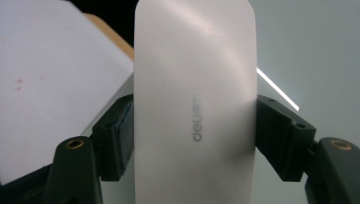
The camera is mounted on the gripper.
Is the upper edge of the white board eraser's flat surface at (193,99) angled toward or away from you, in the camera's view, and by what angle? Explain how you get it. Normal (right, down, forward): [0.03, 0.07, -1.00]
Result: 3 degrees toward.
